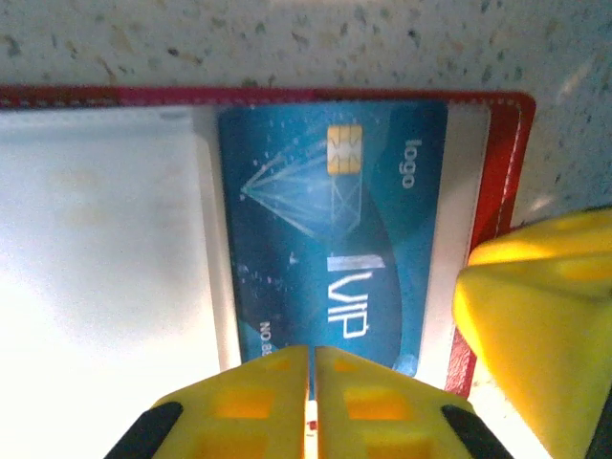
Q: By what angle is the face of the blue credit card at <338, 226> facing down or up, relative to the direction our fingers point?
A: Up by 6 degrees
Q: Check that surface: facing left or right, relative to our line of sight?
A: Right
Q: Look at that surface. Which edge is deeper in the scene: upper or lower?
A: Lower
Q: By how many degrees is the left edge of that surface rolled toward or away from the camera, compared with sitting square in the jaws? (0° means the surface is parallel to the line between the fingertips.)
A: Toward by 17 degrees
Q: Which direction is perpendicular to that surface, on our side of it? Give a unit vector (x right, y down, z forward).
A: [0.28, 0.34, -0.90]
